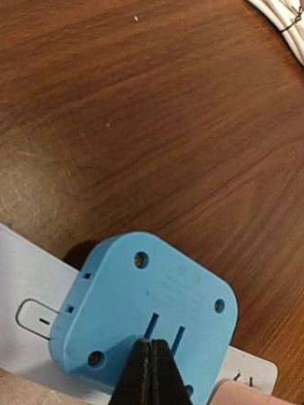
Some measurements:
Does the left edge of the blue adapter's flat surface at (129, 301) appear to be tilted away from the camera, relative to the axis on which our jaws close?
No.
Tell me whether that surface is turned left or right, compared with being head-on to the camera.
Right.
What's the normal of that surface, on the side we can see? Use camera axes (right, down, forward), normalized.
[0.50, -0.15, -0.85]
